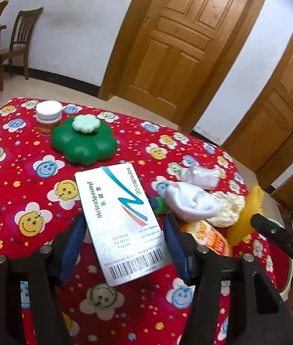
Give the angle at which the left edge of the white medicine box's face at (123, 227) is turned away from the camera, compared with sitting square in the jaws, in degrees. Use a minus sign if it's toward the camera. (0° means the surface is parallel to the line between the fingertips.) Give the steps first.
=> Normal (right, down, forward): (0.29, -0.54, -0.79)
Line between the fingertips: (0.99, 0.01, 0.14)
Result: -10
